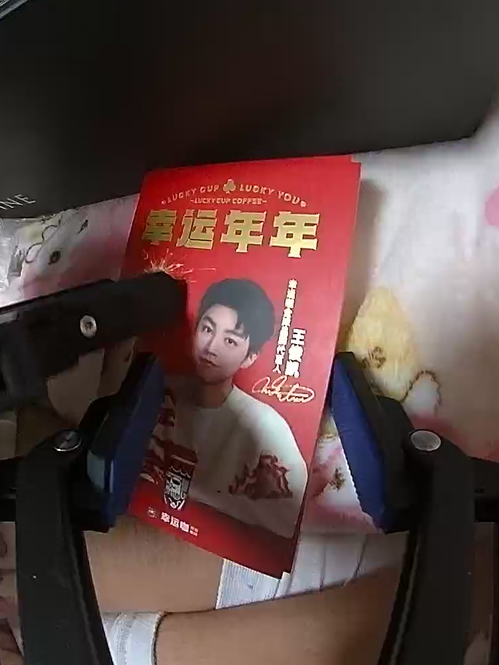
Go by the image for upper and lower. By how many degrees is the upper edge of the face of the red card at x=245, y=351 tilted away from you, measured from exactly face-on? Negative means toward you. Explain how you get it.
Normal (right, down, forward): x=-0.41, y=-0.08, z=-0.91
Result: 3
